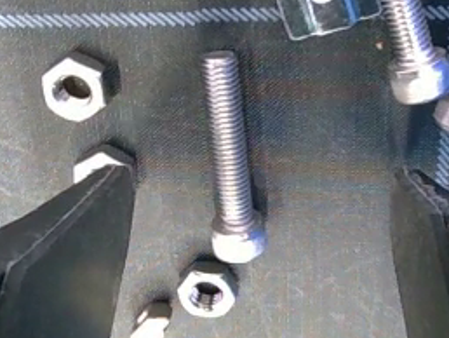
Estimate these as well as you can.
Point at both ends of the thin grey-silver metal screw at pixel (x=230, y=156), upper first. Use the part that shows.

(x=219, y=51) and (x=240, y=262)

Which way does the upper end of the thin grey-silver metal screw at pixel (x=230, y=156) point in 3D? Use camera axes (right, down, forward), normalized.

(-0.09, -0.88, -0.46)

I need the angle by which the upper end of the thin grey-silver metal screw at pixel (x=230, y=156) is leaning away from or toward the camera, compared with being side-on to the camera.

27° toward

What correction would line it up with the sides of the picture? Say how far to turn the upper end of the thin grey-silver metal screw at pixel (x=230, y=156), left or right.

turn it 6° right

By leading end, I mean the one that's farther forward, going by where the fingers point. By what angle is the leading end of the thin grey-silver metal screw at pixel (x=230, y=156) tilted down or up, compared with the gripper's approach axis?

62° up

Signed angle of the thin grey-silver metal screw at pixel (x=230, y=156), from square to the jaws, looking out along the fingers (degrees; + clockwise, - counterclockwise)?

-5

